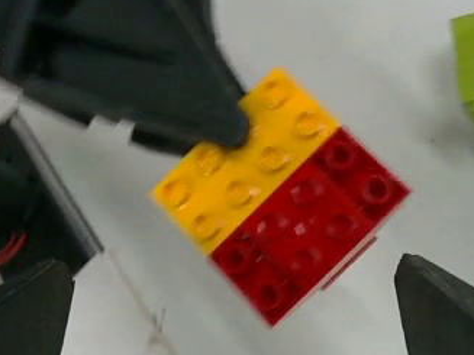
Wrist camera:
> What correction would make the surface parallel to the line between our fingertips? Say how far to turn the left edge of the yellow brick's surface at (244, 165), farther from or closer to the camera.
turn it closer to the camera by 11°
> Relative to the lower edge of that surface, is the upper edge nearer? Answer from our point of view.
no
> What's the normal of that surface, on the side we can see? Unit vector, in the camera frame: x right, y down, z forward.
[-0.23, -0.15, -0.96]
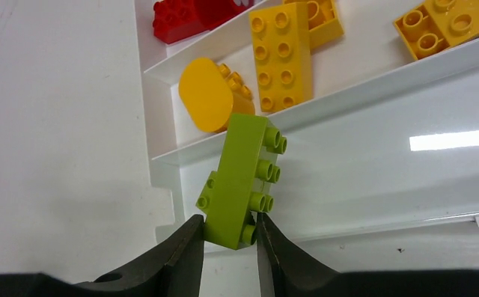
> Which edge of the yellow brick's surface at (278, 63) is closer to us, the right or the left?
right
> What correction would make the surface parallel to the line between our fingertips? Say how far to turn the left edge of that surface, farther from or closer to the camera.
turn it closer to the camera by 29°
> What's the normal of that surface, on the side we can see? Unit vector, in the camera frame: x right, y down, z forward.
[-0.48, 0.33, -0.81]
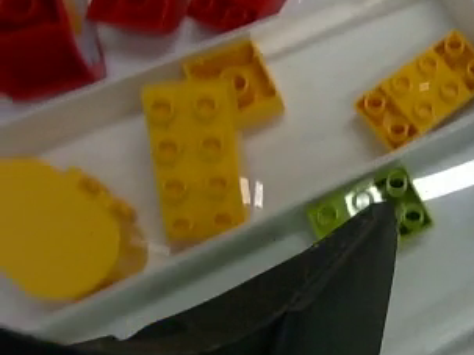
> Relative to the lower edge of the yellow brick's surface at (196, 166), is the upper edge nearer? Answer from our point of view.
yes
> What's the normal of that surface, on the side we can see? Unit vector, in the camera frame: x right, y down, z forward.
[-0.11, 0.23, -0.97]
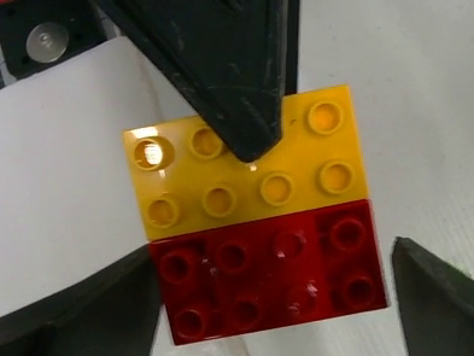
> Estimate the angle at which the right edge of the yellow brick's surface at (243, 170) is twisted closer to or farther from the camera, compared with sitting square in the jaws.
closer by 1°
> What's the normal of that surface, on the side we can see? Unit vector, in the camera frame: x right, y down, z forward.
[-0.14, 0.12, -0.98]
